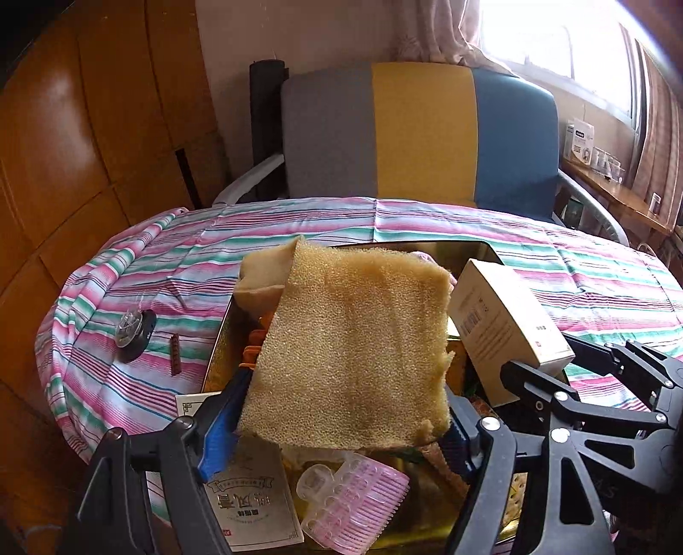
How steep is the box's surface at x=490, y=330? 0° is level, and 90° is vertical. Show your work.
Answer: Normal (right, down, forward): x=-0.97, y=-0.04, z=-0.25
Up: x=-0.11, y=-0.75, z=-0.65
Result: 73 deg
